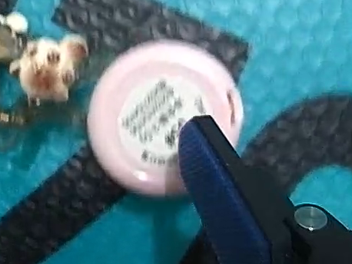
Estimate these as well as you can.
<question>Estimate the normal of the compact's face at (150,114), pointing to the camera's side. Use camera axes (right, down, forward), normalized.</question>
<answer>(0.00, 0.08, -1.00)</answer>
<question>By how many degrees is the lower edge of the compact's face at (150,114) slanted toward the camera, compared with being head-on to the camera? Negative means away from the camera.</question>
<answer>-2</answer>
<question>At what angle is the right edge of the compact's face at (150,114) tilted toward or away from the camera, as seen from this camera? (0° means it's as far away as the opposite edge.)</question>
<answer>3 deg toward</answer>
